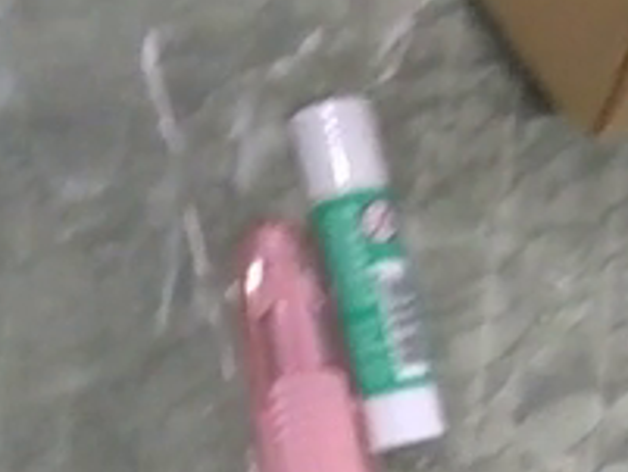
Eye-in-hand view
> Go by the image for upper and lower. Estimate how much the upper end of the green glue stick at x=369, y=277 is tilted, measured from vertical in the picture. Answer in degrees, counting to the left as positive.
14
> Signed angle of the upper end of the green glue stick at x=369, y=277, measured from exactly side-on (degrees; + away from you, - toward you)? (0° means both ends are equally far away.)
10
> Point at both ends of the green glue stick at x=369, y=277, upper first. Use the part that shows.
x=324, y=101 and x=411, y=445
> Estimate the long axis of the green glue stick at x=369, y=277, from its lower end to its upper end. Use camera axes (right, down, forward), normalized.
(-0.24, -0.95, 0.21)
